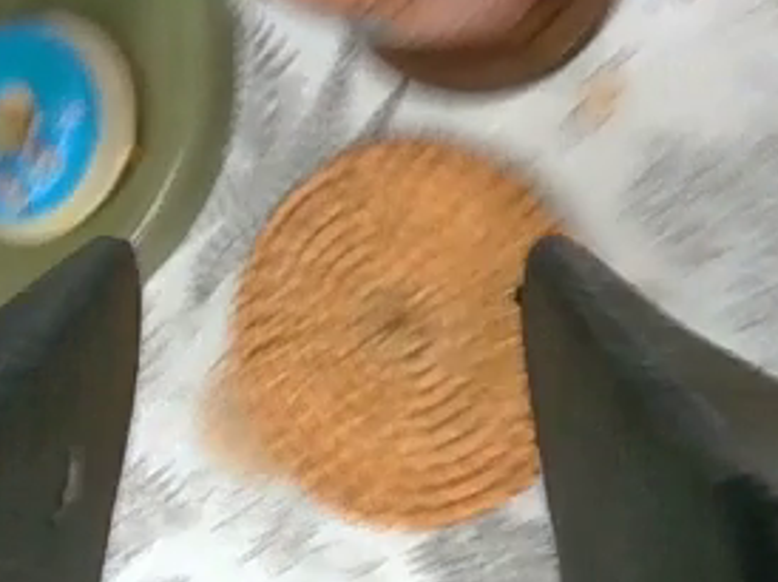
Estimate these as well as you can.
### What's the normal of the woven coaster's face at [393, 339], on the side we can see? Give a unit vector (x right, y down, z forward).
[-0.36, -0.05, -0.93]

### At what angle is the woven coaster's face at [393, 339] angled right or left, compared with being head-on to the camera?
21° left

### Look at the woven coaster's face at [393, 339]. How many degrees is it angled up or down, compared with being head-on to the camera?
1° up

